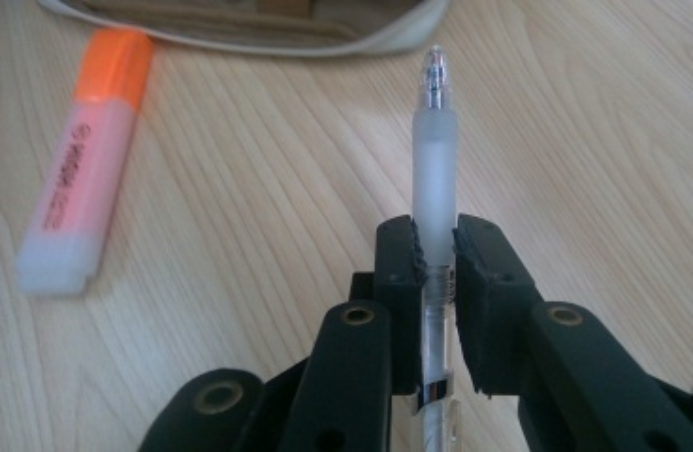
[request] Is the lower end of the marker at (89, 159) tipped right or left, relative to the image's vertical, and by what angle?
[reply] Left by 16°
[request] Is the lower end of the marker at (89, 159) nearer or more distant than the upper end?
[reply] Nearer
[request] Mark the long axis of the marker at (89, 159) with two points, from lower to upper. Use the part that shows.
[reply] (50, 296) and (127, 26)
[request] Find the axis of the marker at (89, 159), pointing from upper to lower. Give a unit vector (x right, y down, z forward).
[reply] (0.00, 0.92, -0.39)
